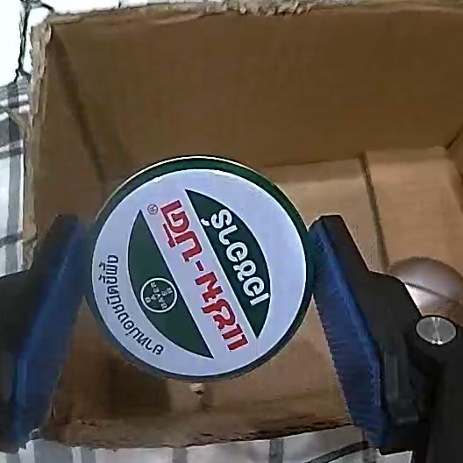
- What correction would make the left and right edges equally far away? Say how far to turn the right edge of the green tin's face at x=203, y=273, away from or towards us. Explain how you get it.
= Normal (right, down, forward): x=0.08, y=0.06, z=-1.00
Result: Turn it 1° towards us
